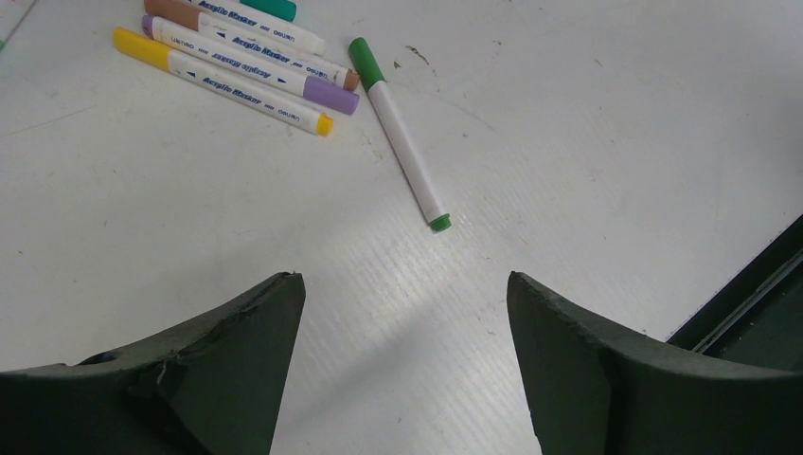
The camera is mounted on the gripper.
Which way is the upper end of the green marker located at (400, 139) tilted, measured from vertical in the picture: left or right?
Left
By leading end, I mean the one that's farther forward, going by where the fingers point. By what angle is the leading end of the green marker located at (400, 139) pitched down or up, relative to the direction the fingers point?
34 degrees up
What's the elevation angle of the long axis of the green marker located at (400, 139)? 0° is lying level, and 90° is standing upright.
1 degree
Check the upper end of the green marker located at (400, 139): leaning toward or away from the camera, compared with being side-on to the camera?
Away
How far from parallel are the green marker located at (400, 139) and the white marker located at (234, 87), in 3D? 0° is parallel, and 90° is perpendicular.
44 degrees
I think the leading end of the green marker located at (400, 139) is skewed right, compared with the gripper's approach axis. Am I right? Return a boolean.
False
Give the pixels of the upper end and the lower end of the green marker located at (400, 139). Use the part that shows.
(354, 39) and (441, 231)
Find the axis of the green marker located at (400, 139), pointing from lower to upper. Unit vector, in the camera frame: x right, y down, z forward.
[-0.41, -0.91, 0.10]
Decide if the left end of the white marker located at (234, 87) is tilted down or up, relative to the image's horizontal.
Up
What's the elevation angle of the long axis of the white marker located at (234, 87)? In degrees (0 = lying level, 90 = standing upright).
1 degree
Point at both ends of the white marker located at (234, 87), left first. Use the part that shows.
(113, 35) and (331, 129)
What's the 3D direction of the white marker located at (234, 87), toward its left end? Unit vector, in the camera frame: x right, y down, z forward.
[-0.92, -0.39, -0.06]
